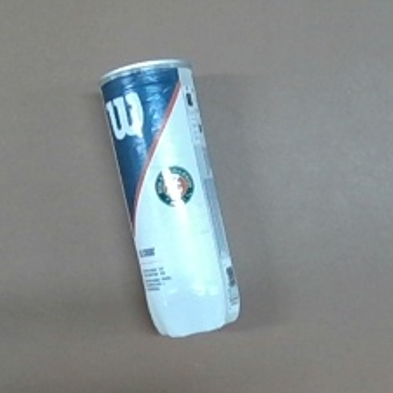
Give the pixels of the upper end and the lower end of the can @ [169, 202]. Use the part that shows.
[144, 62] and [192, 334]
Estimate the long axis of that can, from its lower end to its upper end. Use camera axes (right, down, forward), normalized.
(-0.16, -0.99, 0.04)
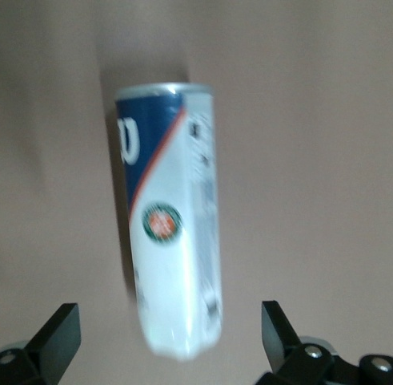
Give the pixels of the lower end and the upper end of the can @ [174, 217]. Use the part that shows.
[192, 358] and [157, 83]
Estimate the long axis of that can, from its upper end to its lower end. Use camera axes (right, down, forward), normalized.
(0.11, 0.97, 0.21)
